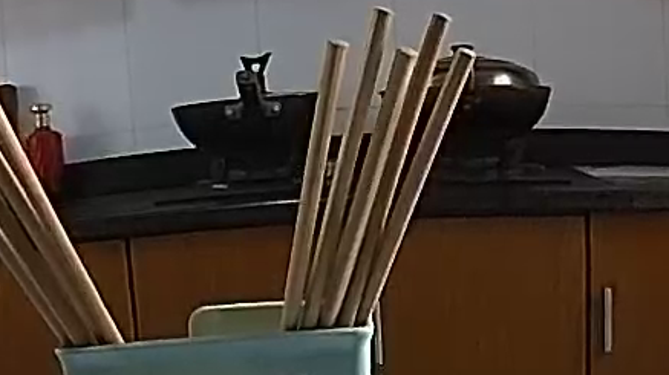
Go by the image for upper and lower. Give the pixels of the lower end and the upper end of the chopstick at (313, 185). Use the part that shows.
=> (290, 329) and (338, 42)
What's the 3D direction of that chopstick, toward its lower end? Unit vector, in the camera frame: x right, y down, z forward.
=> (-0.16, 0.93, 0.32)
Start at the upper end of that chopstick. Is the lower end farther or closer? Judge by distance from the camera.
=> Farther.
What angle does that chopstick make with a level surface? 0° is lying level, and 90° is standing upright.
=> 69°.
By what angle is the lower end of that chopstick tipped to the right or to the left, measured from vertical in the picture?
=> To the left by 10°.
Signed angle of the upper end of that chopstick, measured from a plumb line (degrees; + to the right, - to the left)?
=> 12
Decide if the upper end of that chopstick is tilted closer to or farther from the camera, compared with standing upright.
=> Closer to the camera.
